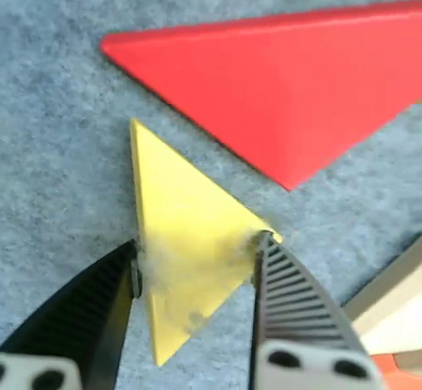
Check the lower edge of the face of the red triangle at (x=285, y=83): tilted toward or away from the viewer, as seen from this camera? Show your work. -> Normal (right, down, forward): x=-0.03, y=0.63, z=-0.78
Result: away from the viewer
